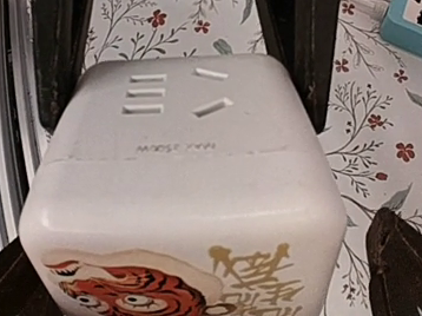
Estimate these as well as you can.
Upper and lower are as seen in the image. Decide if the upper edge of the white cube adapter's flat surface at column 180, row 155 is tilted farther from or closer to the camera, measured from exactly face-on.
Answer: Farther
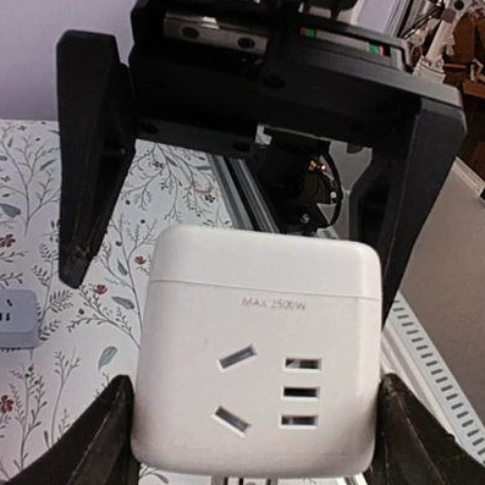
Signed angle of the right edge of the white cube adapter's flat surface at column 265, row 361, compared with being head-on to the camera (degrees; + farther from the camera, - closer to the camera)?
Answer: 7
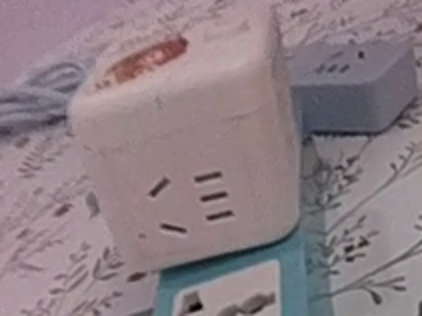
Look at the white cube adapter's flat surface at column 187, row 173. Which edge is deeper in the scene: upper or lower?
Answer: Lower
